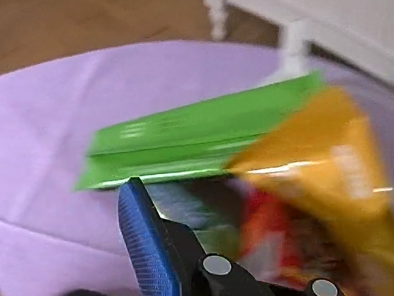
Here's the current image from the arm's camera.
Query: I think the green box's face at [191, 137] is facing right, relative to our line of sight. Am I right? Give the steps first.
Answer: Normal (right, down, forward): x=-0.35, y=-0.62, z=-0.70
Result: no
